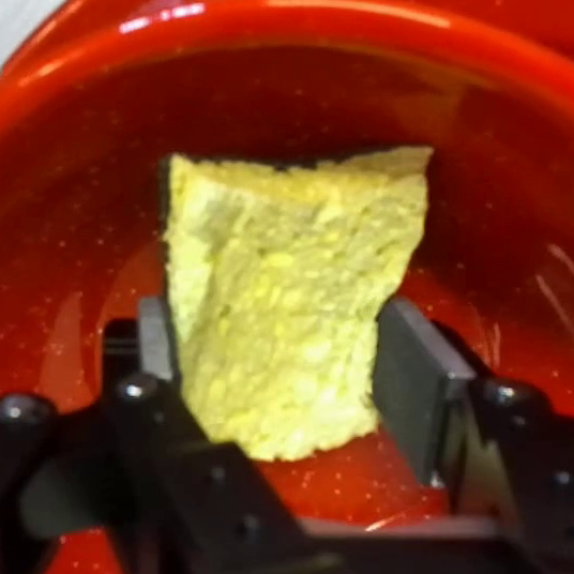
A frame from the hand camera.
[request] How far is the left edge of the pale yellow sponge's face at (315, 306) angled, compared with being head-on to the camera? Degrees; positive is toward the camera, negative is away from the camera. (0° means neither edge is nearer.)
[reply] 23
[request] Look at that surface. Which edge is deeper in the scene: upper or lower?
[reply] the lower edge
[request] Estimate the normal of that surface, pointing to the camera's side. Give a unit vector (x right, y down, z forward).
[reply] x=0.33, y=0.32, z=-0.89
